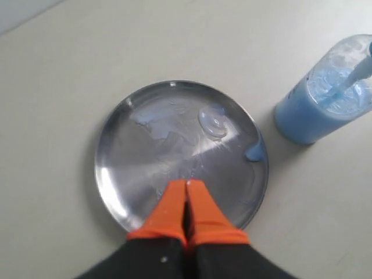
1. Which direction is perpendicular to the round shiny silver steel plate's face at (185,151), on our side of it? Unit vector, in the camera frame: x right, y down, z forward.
[0.09, -0.29, -0.95]
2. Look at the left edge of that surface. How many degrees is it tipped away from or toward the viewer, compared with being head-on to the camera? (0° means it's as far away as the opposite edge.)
5° toward the viewer
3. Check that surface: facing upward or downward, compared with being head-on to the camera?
upward
